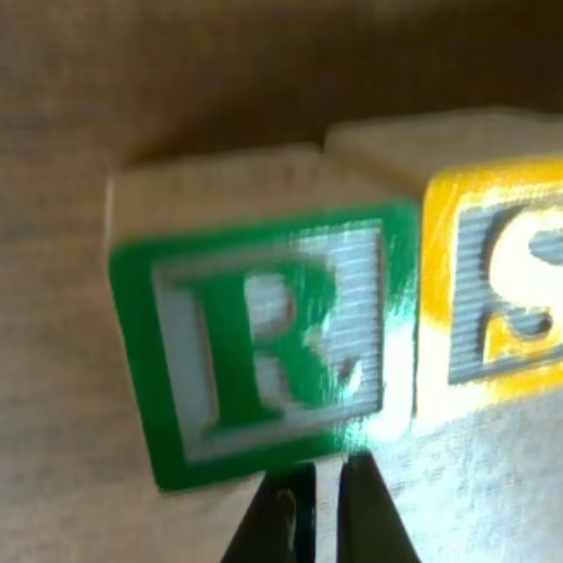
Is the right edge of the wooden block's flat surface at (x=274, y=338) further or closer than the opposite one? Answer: further
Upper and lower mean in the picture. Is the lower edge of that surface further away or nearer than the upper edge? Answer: further away
